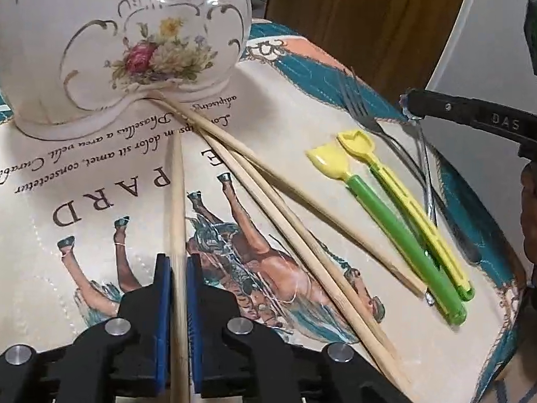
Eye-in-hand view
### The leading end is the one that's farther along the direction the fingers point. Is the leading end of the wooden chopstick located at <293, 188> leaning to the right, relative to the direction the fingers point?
no

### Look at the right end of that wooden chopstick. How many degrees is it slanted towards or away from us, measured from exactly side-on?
8° towards us

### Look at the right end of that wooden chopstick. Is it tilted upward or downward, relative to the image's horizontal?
downward

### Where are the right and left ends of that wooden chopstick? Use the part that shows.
<423, 295> and <152, 90>

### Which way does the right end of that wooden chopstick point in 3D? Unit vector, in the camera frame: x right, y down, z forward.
x=0.79, y=0.60, z=-0.14

